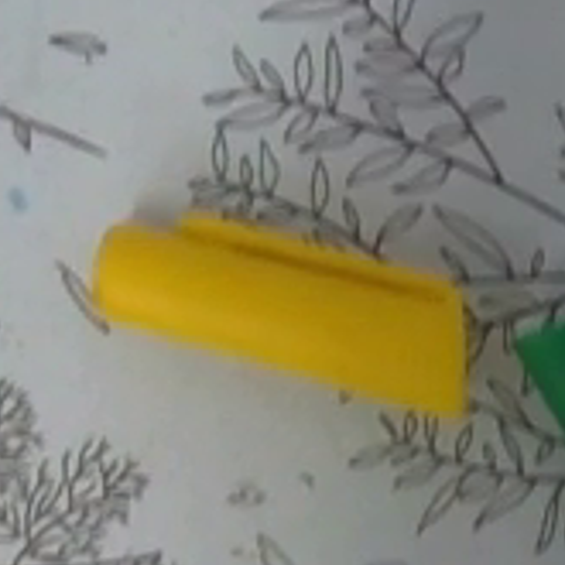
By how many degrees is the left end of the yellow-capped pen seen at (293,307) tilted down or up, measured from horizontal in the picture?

15 degrees up

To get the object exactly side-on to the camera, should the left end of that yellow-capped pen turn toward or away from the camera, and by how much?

turn it 12 degrees toward the camera

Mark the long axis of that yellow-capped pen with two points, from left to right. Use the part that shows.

(99,257) and (477,355)

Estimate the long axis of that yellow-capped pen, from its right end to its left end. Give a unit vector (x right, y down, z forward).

(-0.95, -0.22, 0.21)

